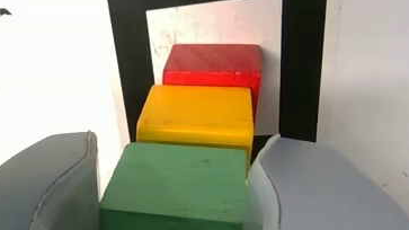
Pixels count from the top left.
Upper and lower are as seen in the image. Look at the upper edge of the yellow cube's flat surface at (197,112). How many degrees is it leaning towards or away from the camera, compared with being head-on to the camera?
65 degrees away from the camera
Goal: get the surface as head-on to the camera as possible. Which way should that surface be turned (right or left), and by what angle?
turn it 4 degrees left
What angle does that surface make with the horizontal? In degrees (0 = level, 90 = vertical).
89 degrees
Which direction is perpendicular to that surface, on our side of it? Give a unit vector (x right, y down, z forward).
(0.04, -0.90, -0.43)
